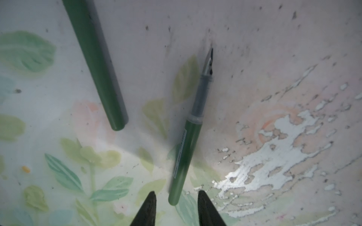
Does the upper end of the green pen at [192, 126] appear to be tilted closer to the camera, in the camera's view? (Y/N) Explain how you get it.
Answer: Ends: upper [214, 47]; lower [171, 204]
Axis, lower to upper (right, down, forward): [0.24, -0.95, -0.19]
Result: Y
